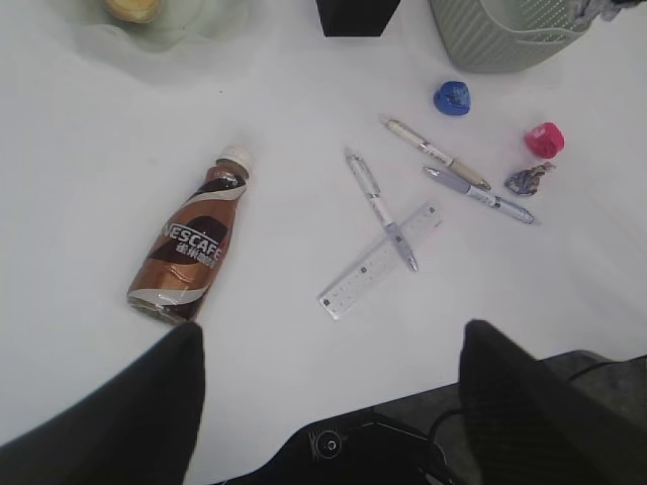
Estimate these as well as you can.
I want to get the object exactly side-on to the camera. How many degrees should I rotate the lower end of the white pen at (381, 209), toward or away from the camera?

Turn it 7 degrees away from the camera.

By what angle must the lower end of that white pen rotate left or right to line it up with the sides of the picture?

Turn it 28 degrees left.

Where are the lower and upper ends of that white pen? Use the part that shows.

(415, 272) and (348, 147)

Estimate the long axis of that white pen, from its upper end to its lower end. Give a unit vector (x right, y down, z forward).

[0.45, 0.88, -0.12]

